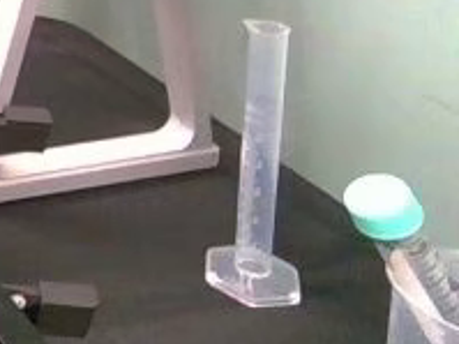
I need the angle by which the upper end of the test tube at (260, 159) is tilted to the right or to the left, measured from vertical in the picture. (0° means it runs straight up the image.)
Right by 4°.
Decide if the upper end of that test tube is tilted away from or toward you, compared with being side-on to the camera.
Toward.
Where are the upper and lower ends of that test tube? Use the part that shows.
(269, 21) and (250, 306)
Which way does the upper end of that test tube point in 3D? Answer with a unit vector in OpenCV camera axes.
x=0.11, y=-0.85, z=-0.51
